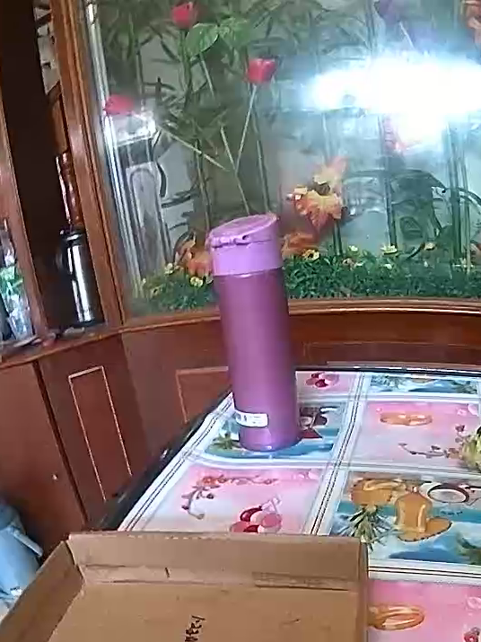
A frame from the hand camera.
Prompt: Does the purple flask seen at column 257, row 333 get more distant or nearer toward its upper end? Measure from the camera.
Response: Nearer.

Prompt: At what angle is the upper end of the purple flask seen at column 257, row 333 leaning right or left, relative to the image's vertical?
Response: 7 degrees left.

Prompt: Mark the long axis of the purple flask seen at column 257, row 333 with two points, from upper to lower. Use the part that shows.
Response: column 242, row 216 and column 272, row 451

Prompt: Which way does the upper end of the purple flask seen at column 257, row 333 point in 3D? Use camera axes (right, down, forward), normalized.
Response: [-0.13, -0.97, -0.18]

